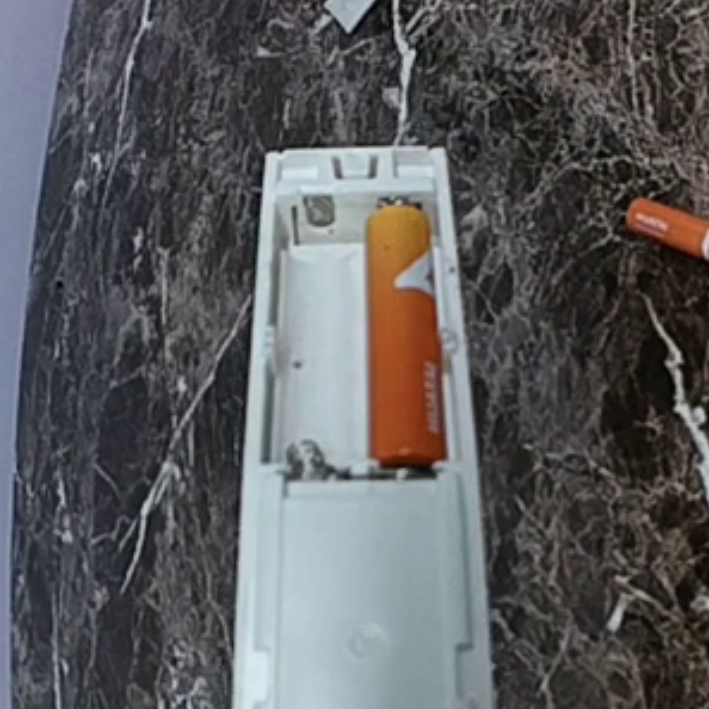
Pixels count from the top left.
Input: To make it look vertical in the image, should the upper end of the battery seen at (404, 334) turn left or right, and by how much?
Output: turn it 2 degrees right
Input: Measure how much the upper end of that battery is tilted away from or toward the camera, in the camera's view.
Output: 36 degrees away from the camera
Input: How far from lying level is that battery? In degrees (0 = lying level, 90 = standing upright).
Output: 13 degrees
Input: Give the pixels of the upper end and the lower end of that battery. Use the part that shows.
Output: (398, 201) and (408, 467)
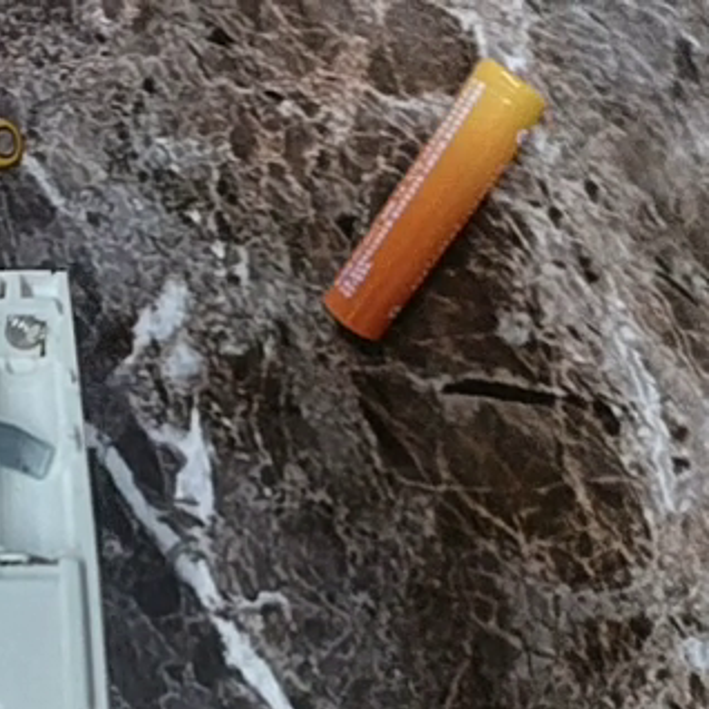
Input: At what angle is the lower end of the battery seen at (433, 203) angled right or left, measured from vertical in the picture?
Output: 36 degrees left
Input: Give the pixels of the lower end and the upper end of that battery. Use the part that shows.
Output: (343, 324) and (519, 78)
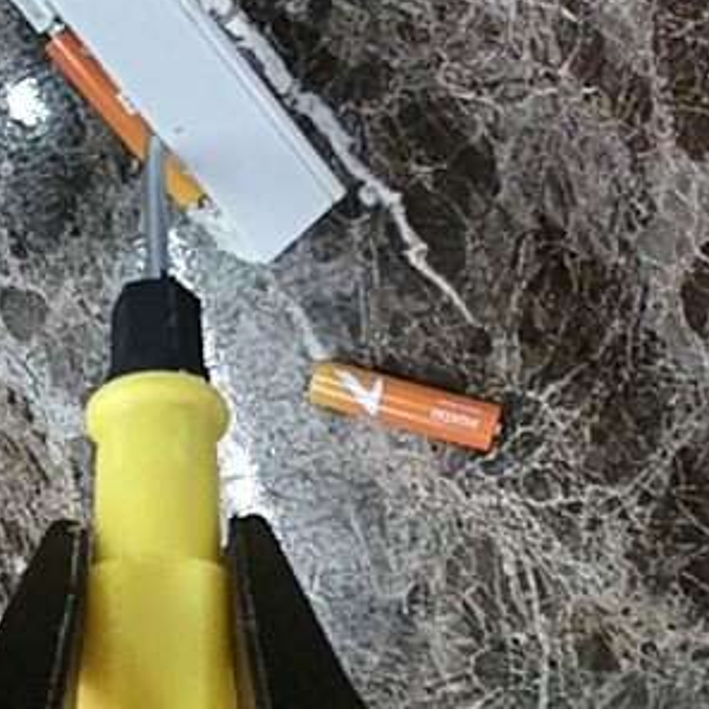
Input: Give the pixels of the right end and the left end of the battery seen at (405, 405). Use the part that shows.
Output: (498, 430) and (312, 379)
